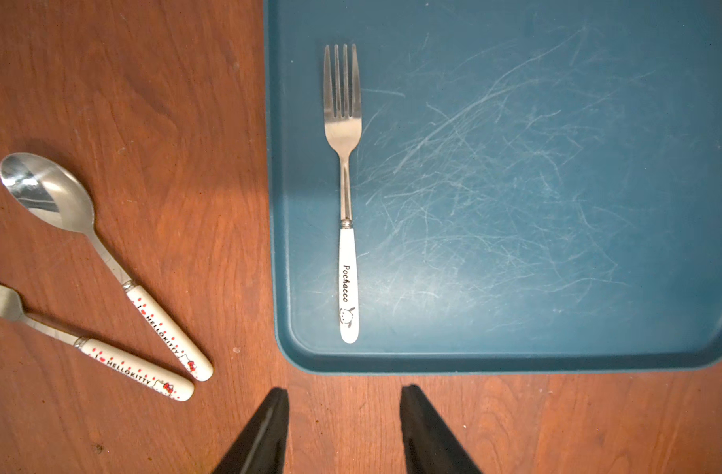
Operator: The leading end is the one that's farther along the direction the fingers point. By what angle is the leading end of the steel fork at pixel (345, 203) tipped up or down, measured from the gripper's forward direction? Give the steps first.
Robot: Ends: upper (340, 44); lower (350, 343)
Axis, lower to upper (right, down, forward): [-0.03, -0.99, -0.16]
Fingers: [-0.04, -0.44, 0.90]
Result: 73 degrees up
